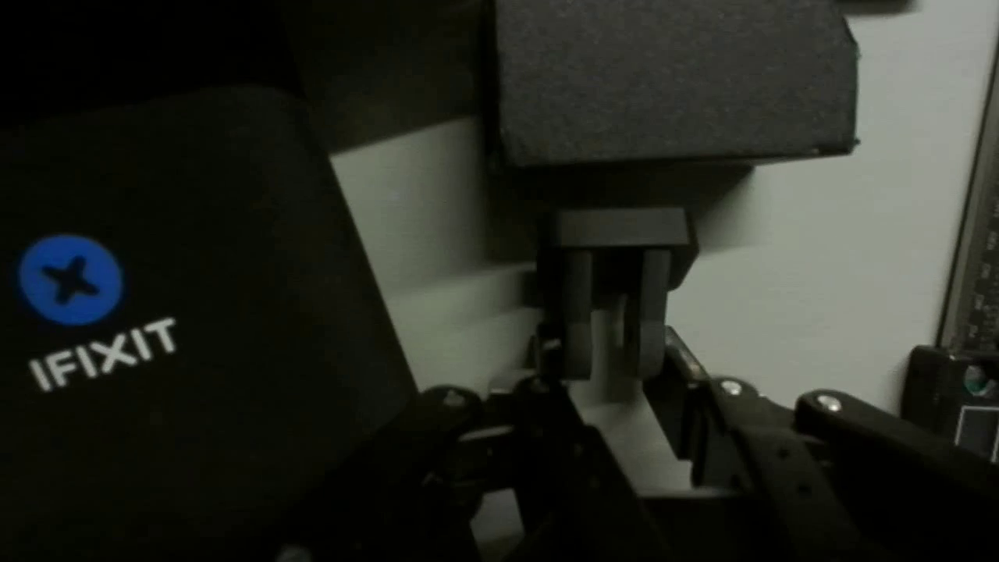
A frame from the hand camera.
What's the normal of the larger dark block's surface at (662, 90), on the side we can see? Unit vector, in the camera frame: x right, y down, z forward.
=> [0.03, 0.11, -0.99]
